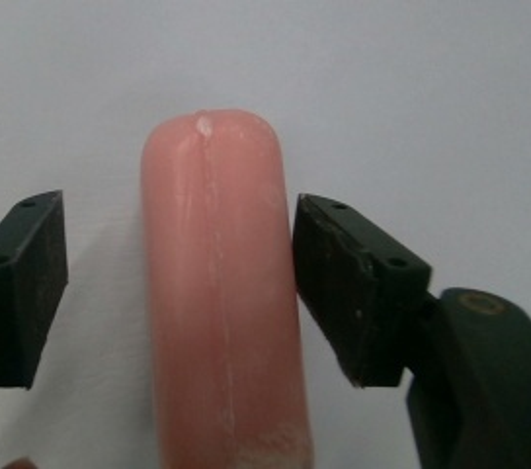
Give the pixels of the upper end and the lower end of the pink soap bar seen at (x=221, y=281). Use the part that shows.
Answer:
(x=212, y=110) and (x=230, y=468)
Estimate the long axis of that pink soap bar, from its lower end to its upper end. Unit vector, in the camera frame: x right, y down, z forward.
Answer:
(-0.06, -0.99, 0.12)
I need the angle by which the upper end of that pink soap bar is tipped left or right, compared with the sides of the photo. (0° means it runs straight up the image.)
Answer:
3° left
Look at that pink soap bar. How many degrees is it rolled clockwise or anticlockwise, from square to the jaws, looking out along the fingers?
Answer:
2° anticlockwise
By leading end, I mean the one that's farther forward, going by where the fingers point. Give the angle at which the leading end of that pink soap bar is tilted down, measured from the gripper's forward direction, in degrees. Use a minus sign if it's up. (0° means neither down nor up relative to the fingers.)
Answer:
-65
